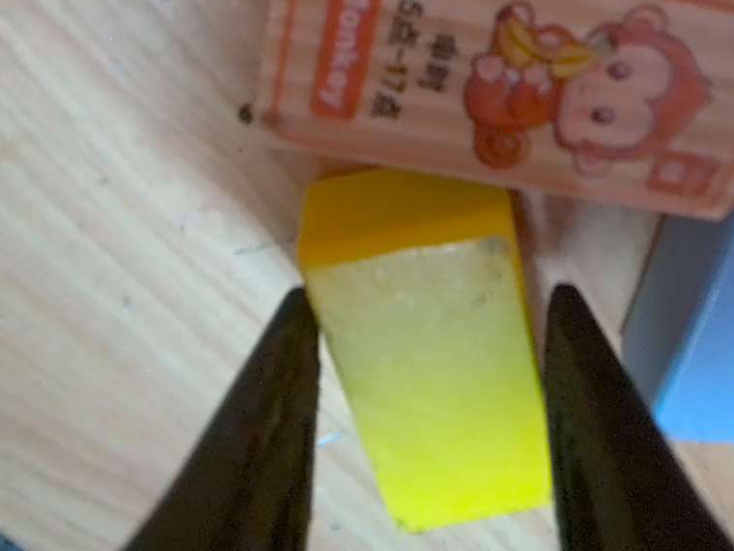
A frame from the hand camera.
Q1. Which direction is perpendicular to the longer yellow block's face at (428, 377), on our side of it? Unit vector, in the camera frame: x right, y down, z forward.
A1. [-0.06, 0.72, -0.70]

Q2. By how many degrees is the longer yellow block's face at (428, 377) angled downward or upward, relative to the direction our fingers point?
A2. 6 degrees up.

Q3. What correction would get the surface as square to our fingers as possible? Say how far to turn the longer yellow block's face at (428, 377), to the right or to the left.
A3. Turn it 1 degree left.

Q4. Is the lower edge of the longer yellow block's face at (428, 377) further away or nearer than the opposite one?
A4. Further away.

